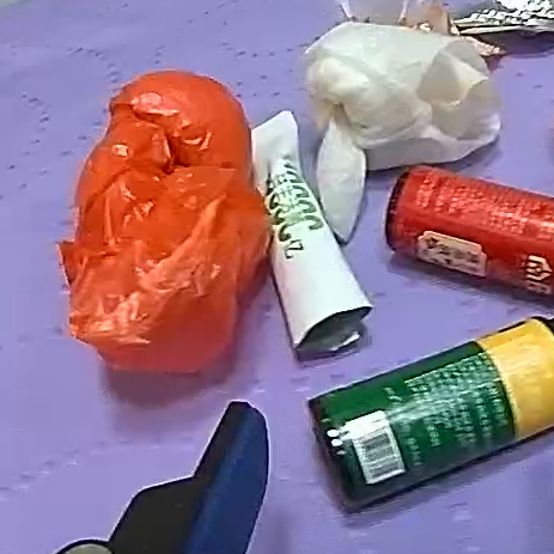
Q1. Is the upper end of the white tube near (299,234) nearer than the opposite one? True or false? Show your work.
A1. Ends: upper (265,116); lower (336,351)
Axis, lower to upper (right, down, forward): (-0.17, -0.67, 0.73)
Result: False.

